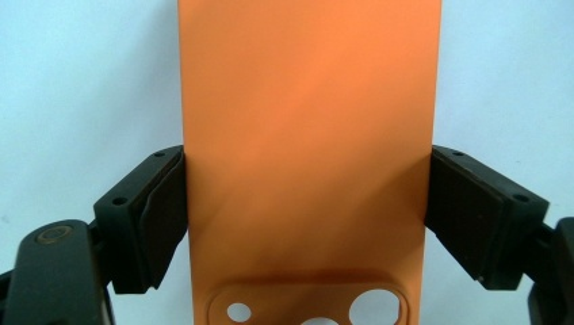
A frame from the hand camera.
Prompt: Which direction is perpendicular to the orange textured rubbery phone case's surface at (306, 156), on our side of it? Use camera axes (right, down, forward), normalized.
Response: (0.03, 0.13, -0.99)

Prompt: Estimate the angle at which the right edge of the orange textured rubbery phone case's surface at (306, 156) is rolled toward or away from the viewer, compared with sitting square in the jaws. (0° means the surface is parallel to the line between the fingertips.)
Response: 2 degrees away

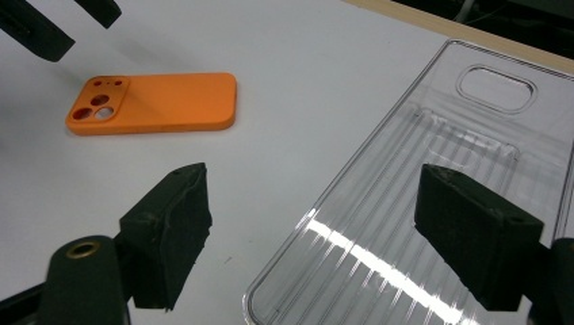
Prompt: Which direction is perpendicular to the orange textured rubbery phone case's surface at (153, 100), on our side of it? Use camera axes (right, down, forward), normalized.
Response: (0.03, -0.60, -0.80)

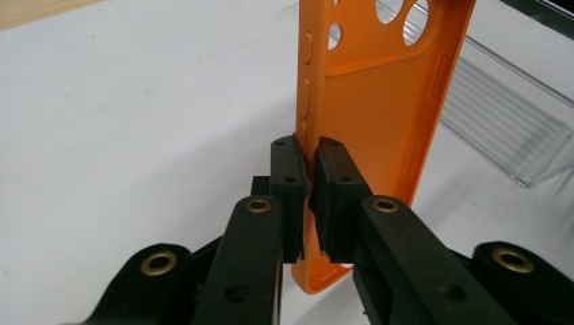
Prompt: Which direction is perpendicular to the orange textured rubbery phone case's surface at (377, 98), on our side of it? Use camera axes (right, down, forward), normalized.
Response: (0.49, 0.52, -0.70)

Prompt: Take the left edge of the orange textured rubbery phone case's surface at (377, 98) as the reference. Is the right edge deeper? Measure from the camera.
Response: yes

